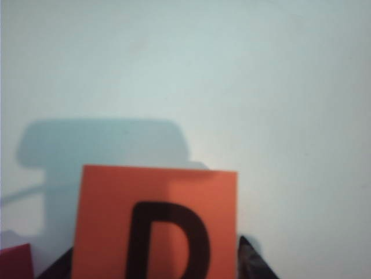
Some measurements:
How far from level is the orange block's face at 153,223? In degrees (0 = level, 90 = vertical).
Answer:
2°
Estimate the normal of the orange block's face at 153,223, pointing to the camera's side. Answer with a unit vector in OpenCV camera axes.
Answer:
x=0.02, y=-0.19, z=-0.98
